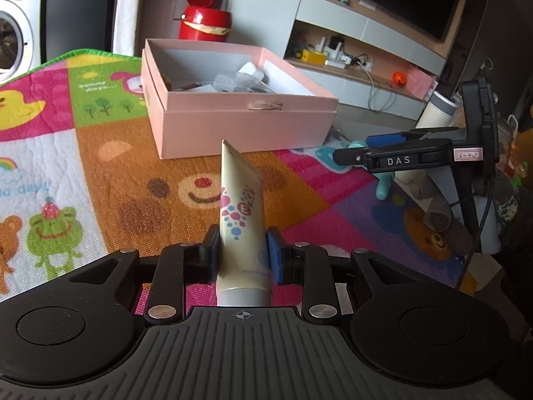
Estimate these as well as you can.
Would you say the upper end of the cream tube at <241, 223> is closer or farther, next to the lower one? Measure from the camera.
Farther.

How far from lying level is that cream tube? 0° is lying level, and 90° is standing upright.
5 deg.

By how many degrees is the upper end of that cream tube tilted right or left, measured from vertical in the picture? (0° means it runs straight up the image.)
3 deg left.

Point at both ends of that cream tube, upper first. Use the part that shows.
<237, 139> and <246, 307>

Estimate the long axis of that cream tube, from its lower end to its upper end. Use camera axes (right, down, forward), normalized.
x=-0.11, y=-0.77, z=0.63

